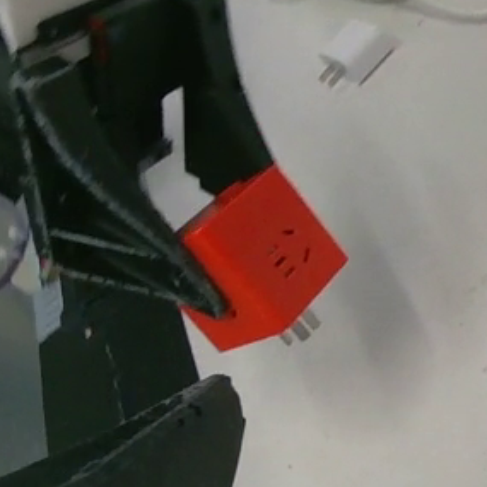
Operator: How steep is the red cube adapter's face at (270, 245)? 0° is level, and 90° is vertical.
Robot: 69°.
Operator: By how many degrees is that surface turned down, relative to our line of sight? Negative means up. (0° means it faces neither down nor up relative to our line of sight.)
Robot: -19
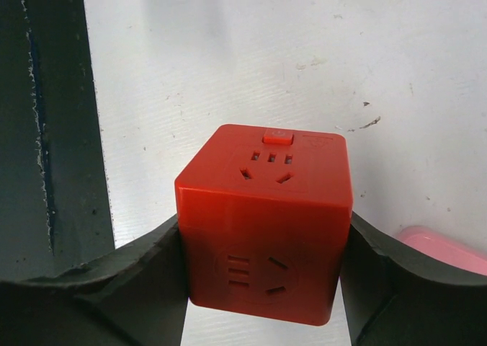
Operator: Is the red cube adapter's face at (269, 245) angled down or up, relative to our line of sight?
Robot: Down.
